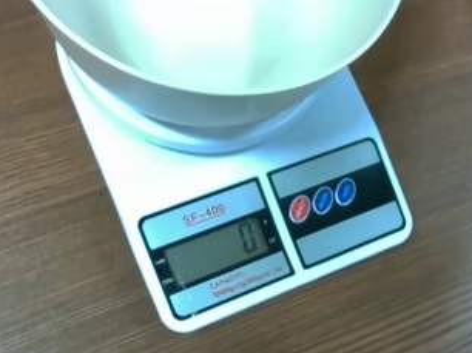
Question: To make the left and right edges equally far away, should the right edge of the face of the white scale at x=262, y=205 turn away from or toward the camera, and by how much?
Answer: Turn it toward the camera by 15°

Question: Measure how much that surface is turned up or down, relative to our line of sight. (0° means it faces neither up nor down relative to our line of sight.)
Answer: Up by 13°

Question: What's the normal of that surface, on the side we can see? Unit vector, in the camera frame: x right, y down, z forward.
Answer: (0.20, -0.27, -0.94)

